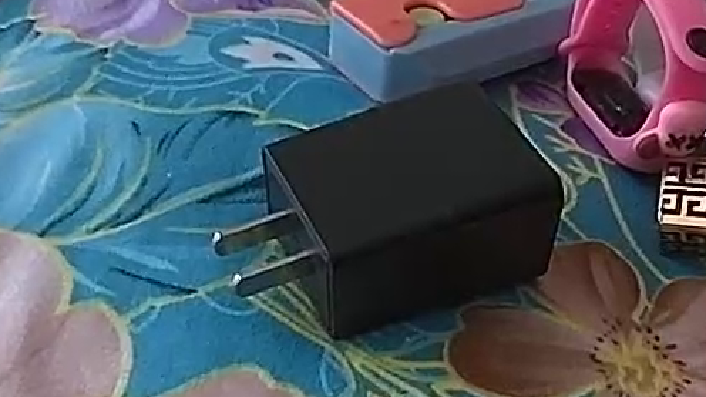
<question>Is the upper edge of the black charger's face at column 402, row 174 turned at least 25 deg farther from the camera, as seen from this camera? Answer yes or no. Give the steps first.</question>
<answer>Normal (right, down, forward): (-0.05, -0.67, -0.74)
Result: Yes.</answer>
